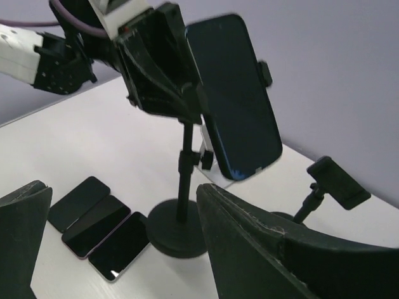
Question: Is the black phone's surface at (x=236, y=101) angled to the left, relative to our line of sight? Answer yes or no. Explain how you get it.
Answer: Normal (right, down, forward): [0.46, 0.01, -0.89]
Result: no

